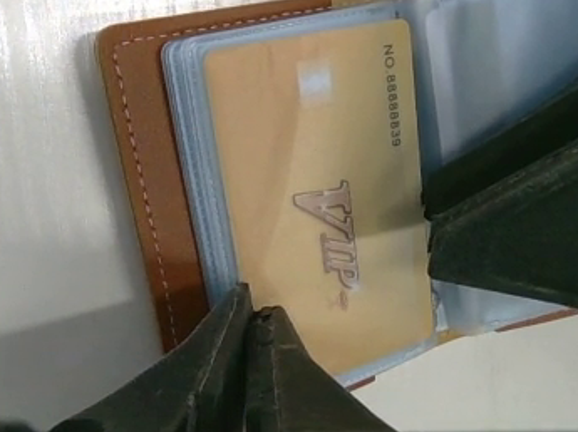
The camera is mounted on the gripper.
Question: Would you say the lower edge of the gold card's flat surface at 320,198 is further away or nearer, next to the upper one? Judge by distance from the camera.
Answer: further away

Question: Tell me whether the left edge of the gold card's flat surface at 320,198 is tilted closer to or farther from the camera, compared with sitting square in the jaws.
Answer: closer

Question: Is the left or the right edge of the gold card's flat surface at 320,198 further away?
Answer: right

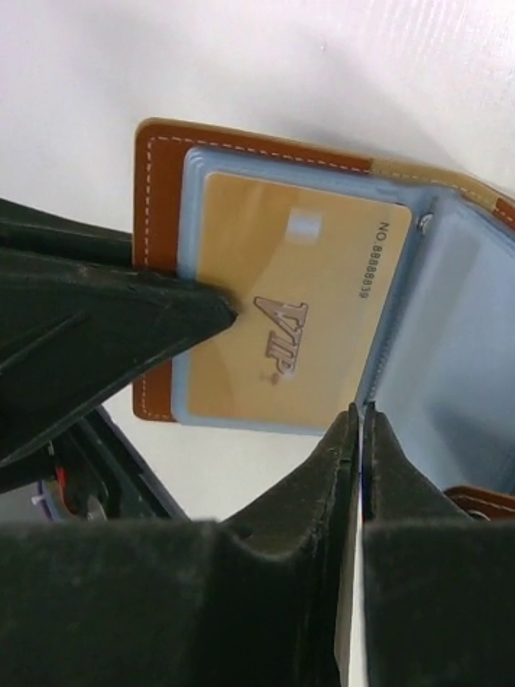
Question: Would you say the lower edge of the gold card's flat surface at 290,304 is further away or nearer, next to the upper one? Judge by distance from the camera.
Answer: further away

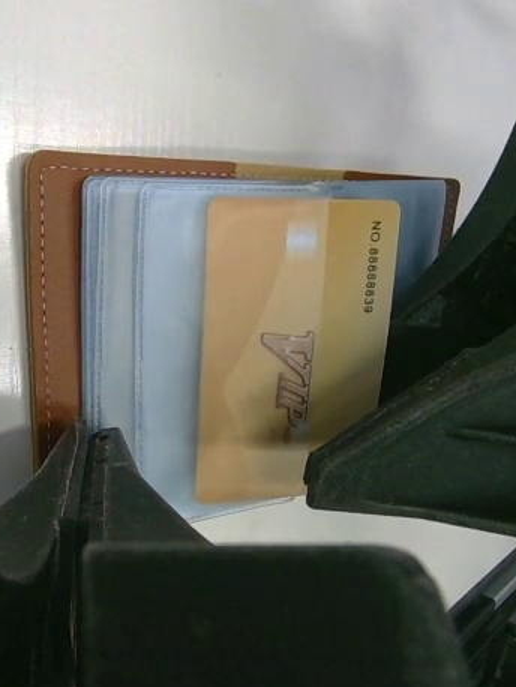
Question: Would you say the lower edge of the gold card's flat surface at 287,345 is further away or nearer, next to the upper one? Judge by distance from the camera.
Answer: further away

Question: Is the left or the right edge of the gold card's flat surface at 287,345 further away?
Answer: right

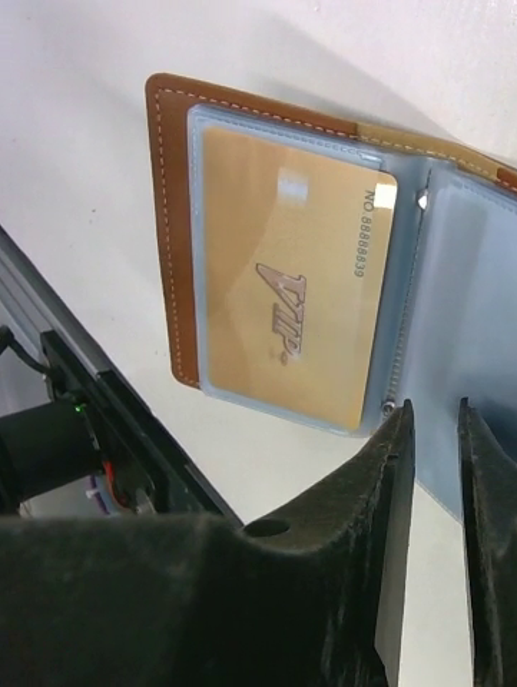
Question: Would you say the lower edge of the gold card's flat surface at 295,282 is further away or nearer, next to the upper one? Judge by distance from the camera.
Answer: further away

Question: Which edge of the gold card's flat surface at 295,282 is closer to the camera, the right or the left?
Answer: right

